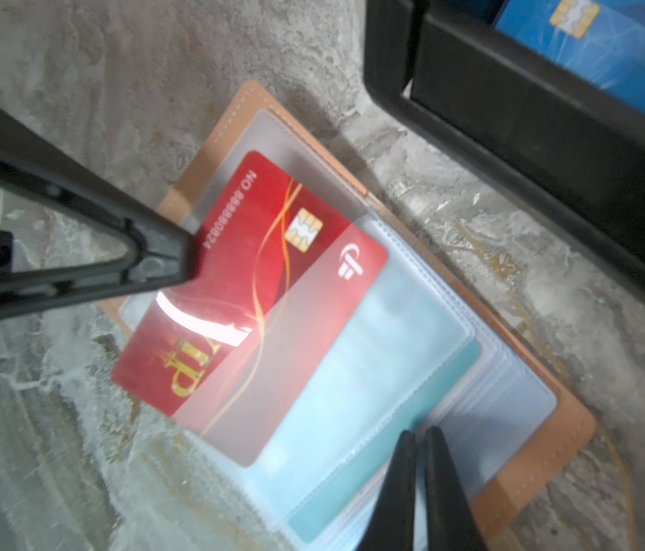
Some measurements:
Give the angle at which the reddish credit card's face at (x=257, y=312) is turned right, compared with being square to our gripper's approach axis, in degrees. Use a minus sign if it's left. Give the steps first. Normal (right, down, forward): (-0.35, 0.09, -0.93)
Fingers: (0.26, -0.46, 0.85)
Result: -4
